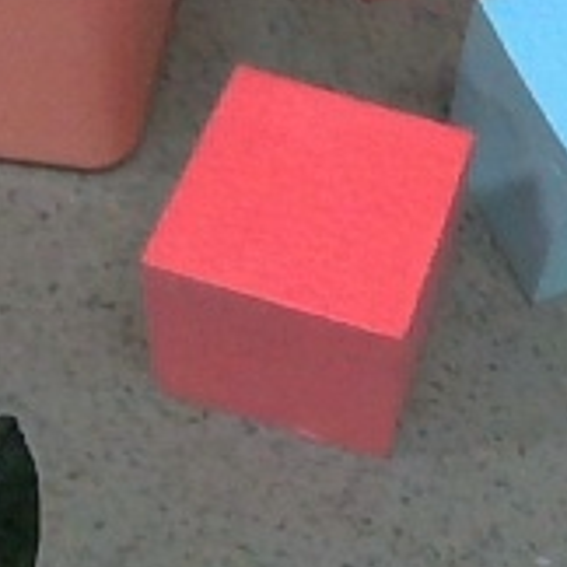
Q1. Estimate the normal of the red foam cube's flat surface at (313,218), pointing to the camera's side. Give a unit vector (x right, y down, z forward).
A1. x=0.02, y=-0.52, z=-0.86

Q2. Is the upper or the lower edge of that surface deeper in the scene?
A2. upper

